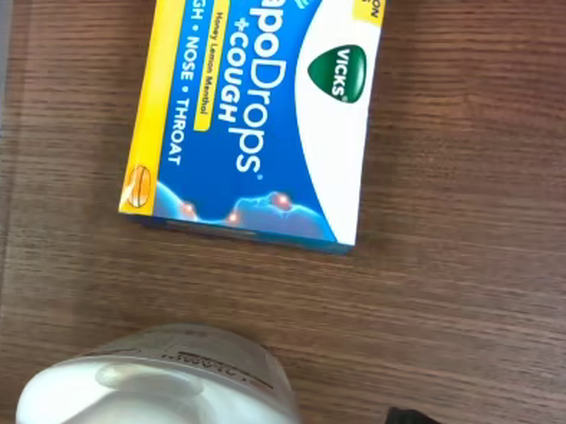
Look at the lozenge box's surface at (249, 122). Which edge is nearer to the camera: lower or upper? lower
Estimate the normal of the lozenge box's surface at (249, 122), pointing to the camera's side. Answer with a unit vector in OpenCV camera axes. x=0.04, y=-0.13, z=-0.99
